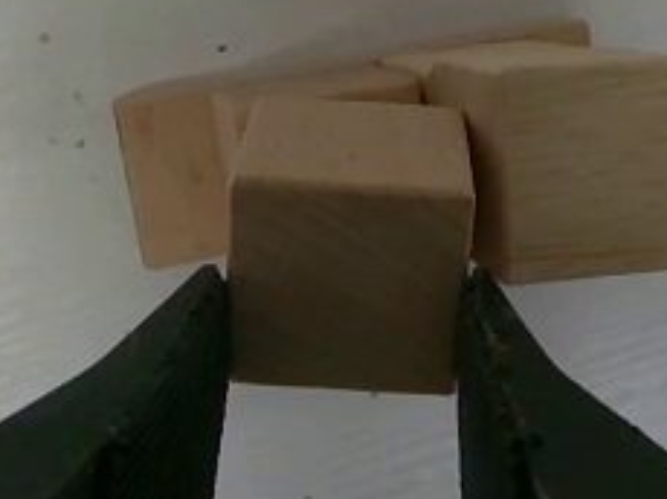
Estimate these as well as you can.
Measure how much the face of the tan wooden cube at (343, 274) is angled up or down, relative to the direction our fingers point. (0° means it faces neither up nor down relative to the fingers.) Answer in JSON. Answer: {"direction": "up", "degrees": 28}
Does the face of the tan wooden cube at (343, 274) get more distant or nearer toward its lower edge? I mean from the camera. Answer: more distant
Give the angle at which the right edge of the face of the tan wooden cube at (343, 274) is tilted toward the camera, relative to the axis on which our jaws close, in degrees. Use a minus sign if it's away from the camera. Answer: -1
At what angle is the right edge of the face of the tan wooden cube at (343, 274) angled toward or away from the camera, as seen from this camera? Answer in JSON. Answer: {"direction": "toward", "degrees": 2}
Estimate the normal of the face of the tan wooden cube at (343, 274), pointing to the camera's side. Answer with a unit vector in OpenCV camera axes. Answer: (-0.04, 0.46, -0.89)
